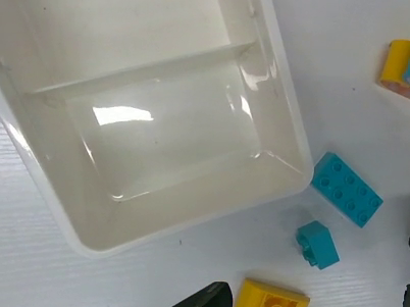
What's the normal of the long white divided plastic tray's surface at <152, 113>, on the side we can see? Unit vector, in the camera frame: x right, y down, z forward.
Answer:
x=0.06, y=0.06, z=-1.00
